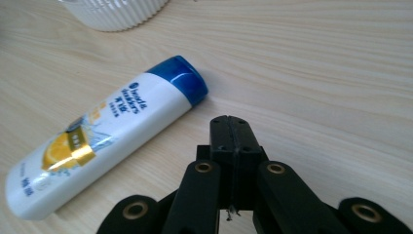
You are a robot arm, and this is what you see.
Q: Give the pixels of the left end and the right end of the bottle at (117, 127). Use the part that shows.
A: (7, 207) and (195, 69)
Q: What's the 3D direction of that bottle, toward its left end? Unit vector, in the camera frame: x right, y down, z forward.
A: x=-0.79, y=0.60, z=-0.12
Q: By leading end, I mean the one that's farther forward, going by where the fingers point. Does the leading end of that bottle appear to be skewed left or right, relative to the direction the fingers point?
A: Right
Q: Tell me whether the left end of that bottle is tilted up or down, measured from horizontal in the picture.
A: Down
